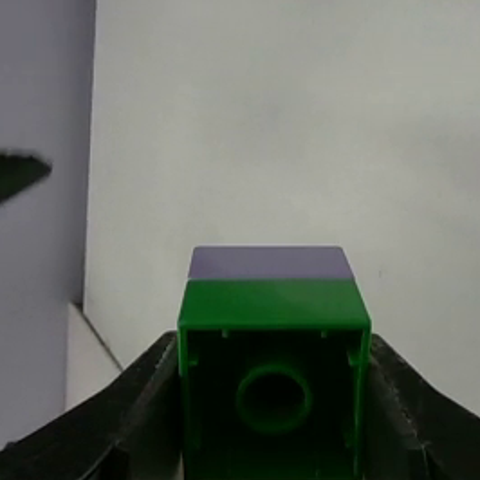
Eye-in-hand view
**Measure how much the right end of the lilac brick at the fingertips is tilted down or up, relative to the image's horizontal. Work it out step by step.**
Ends: right (352, 263); left (190, 263)
Result: 0 degrees.

